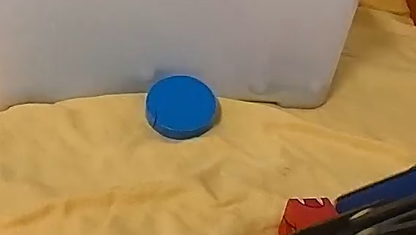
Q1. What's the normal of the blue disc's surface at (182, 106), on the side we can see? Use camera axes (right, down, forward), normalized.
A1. [0.15, -0.54, -0.83]

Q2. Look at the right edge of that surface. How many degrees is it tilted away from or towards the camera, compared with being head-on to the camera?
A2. away from the camera by 8°

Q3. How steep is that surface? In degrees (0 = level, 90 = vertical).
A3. 29°

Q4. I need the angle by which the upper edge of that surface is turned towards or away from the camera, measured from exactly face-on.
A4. away from the camera by 34°

